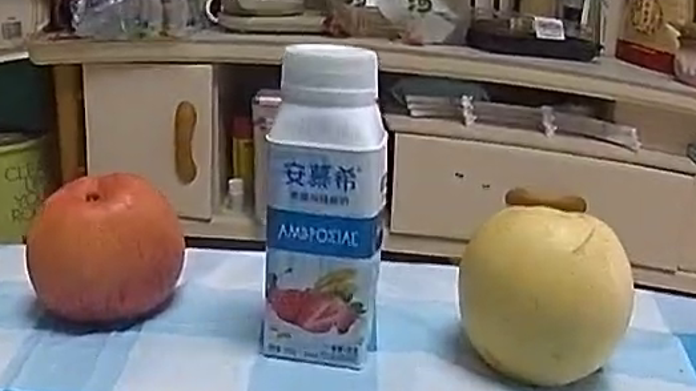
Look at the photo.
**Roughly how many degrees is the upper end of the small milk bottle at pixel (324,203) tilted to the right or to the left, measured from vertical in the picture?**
Right by 2°

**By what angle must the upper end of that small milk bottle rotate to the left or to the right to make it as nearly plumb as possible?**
Turn it left by 1°

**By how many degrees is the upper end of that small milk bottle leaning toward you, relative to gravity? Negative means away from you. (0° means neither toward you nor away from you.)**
-6

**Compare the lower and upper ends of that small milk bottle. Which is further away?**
Lower

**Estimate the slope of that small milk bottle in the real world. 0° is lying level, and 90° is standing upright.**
84°

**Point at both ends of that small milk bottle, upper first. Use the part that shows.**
(327,43) and (315,365)

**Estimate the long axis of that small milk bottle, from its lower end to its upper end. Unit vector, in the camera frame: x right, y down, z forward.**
(0.06, -0.98, -0.21)

